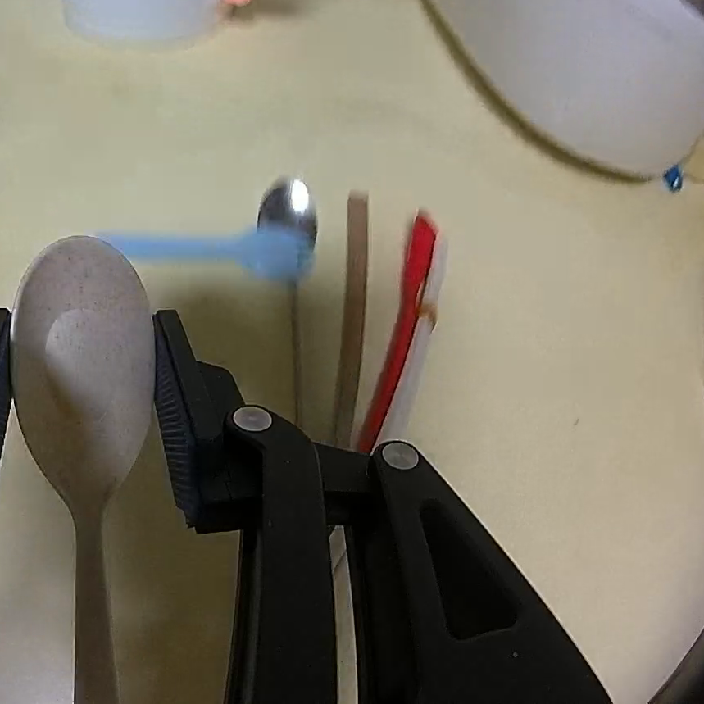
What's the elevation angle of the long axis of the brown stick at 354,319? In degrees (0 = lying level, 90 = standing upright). 0 deg
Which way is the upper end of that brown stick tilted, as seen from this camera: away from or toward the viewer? Away
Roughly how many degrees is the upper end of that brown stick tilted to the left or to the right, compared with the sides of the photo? 4 deg right
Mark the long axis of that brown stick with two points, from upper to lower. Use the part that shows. 357,191 and 338,446
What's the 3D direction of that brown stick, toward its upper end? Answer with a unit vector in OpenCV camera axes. (0.06, -0.89, 0.45)
